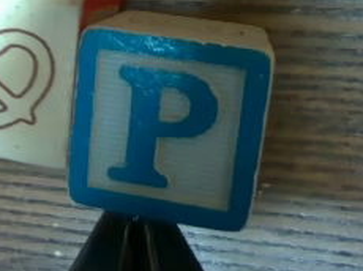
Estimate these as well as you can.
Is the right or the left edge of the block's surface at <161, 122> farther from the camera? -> left
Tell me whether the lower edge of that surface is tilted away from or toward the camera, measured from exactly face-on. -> away
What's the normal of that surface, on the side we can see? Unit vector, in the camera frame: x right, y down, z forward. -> x=-0.12, y=0.29, z=-0.95
